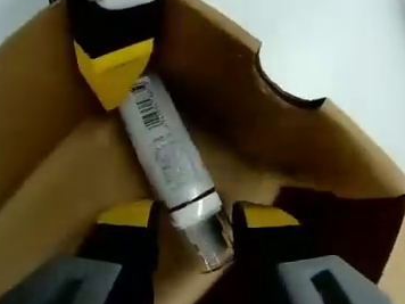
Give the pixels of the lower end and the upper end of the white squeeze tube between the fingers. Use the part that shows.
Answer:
[221, 267] and [138, 78]
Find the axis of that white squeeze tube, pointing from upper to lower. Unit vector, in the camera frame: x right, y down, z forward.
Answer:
(0.41, 0.91, -0.05)
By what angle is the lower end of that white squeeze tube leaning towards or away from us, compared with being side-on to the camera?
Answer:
0 degrees
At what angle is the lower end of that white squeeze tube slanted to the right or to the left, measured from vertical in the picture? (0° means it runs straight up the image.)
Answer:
right by 24 degrees
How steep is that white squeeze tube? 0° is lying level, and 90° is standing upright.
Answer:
1 degree
